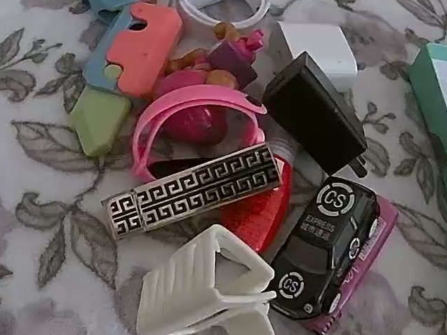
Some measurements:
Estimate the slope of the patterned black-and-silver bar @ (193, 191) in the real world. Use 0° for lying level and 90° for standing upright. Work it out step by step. Ends: right (278, 160); left (108, 222)
Axis, left to right (right, down, forward): [0.94, -0.34, -0.04]
Up: [0.14, -0.46, -0.88]
Result: 19°
